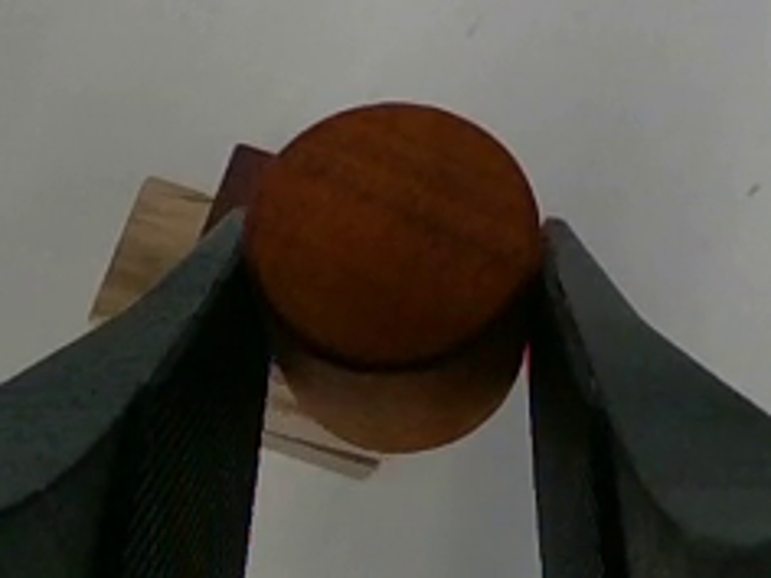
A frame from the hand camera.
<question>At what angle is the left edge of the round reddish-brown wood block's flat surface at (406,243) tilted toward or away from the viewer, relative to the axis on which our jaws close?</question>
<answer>Toward by 4 degrees</answer>
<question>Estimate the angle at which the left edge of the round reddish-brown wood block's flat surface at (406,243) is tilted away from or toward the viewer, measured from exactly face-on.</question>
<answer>Toward by 3 degrees</answer>
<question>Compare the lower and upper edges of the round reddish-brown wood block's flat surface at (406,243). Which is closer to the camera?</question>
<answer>Lower</answer>
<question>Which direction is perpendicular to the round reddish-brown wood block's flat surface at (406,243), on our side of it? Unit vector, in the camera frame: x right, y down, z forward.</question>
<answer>x=0.03, y=-0.45, z=-0.89</answer>
